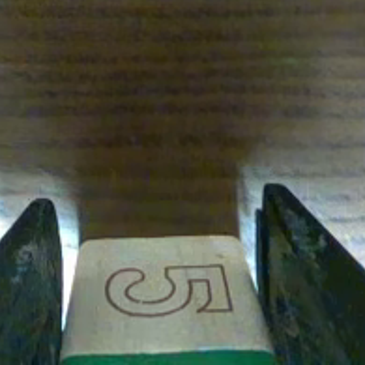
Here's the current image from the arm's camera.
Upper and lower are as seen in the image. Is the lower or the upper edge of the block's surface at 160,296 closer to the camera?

the lower edge

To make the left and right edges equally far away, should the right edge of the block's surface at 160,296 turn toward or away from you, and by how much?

0 degrees

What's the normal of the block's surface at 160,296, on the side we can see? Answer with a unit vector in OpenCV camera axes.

[0.01, -0.90, -0.43]

